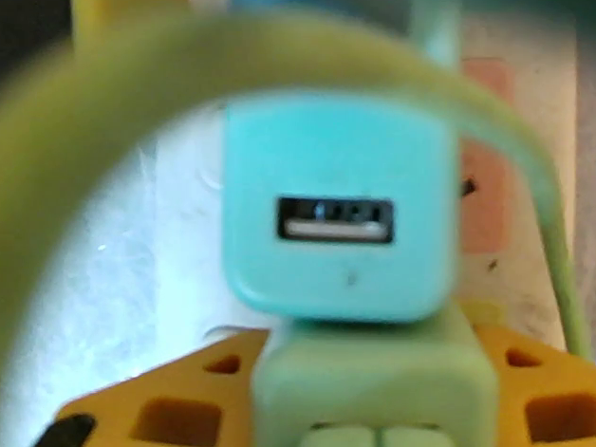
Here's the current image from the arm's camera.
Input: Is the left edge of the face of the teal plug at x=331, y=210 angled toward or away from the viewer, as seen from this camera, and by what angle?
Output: 6° away from the viewer
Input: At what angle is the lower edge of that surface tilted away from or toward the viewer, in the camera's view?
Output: 0°
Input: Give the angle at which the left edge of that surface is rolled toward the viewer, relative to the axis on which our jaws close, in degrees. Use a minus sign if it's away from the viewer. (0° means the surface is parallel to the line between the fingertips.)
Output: -5
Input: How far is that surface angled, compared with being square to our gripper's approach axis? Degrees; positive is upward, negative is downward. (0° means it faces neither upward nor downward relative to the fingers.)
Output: 45
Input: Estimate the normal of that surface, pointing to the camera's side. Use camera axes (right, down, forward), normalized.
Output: [-0.16, 0.02, -0.99]
